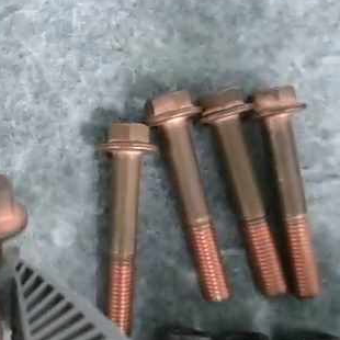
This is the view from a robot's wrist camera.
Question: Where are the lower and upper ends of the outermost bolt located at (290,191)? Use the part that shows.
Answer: (309,297) and (271,88)

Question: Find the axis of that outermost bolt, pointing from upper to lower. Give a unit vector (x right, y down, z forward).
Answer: x=0.18, y=0.98, z=0.00

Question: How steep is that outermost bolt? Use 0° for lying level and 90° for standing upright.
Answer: 6°

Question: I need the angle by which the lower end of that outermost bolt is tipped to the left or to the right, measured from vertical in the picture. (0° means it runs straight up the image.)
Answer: 10° right

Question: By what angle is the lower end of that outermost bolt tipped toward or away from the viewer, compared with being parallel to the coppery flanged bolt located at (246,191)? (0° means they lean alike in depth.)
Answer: 3° toward

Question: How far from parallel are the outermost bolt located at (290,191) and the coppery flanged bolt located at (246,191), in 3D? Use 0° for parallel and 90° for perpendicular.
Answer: 5°

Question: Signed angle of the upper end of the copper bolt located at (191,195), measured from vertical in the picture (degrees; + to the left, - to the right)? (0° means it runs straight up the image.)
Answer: 14

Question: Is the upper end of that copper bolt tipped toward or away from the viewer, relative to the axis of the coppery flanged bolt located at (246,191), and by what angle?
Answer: 1° away

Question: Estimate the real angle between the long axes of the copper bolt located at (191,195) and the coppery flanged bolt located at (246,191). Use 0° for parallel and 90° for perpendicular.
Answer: 2°

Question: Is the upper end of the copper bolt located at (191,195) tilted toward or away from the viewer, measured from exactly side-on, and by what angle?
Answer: 4° toward

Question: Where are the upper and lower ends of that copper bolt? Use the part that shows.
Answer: (166,93) and (217,301)

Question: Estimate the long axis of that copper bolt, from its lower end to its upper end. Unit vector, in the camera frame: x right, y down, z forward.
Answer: x=-0.23, y=-0.97, z=-0.02

